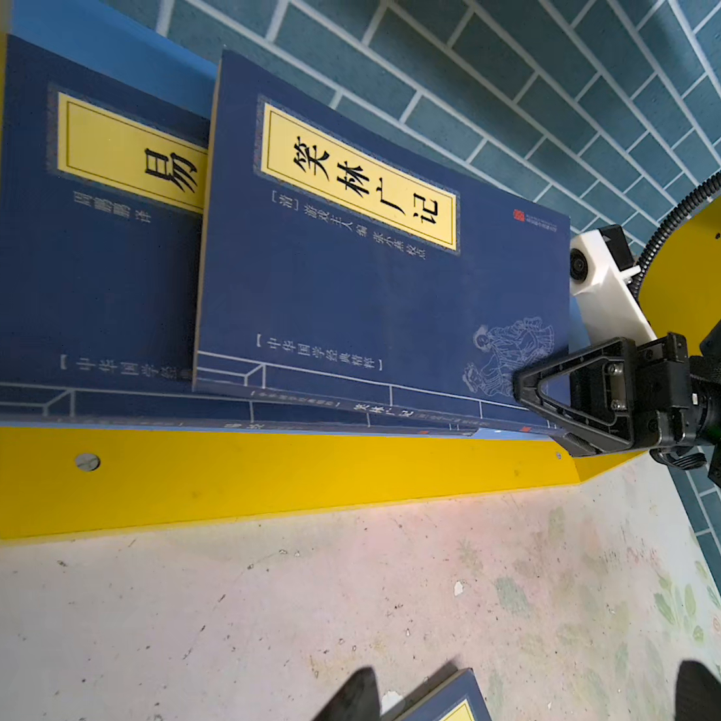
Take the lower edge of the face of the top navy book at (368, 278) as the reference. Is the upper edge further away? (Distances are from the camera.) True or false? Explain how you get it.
Normal (right, down, forward): (0.32, -0.22, -0.92)
Result: true
